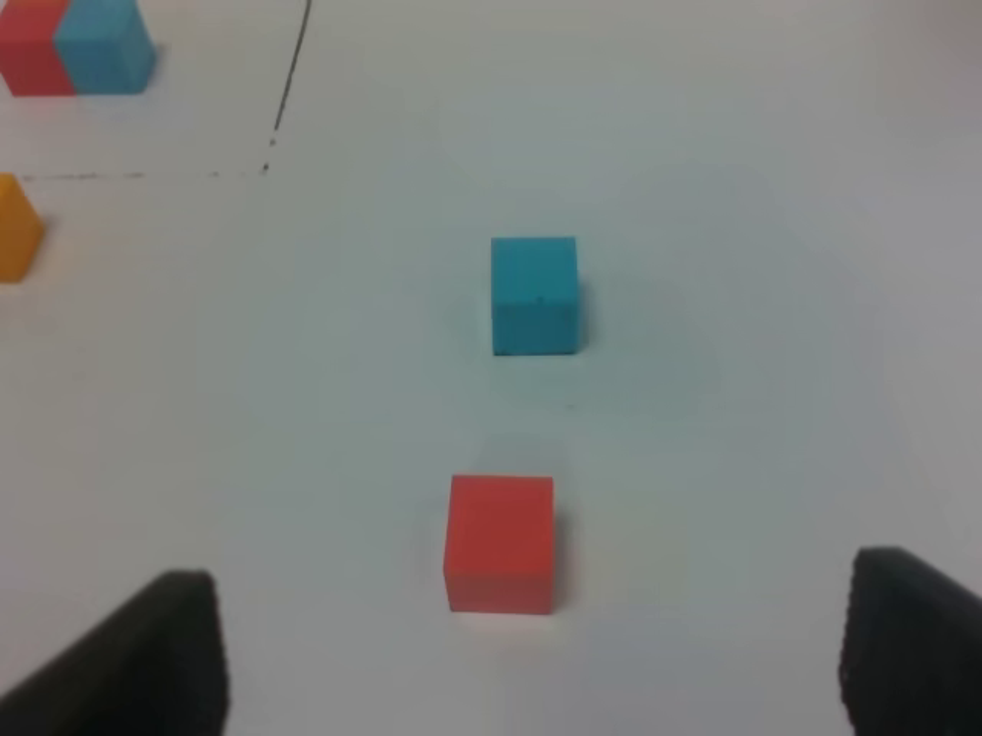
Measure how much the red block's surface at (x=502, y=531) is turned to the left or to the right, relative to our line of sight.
3 degrees left
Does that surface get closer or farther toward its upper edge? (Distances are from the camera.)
Farther
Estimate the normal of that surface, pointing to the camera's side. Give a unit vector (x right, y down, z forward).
x=-0.06, y=-0.56, z=-0.83
